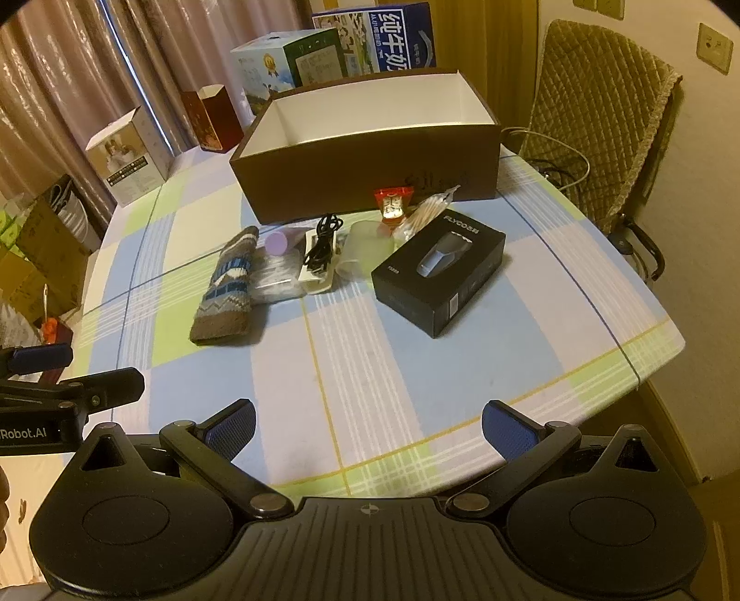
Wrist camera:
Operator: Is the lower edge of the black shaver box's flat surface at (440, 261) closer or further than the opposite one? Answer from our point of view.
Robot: closer
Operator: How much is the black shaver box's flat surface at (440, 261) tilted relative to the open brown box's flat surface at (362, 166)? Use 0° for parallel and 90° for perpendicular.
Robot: 89 degrees
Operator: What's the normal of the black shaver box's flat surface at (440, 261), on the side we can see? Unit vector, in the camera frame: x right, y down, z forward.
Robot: x=-0.16, y=-0.58, z=-0.80
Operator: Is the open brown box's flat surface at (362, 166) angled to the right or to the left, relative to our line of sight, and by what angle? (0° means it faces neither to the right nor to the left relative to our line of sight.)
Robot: 1 degree left
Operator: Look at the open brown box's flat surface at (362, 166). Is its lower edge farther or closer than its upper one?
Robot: farther
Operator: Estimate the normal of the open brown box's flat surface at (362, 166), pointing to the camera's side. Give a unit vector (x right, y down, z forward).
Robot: x=0.00, y=0.82, z=-0.57
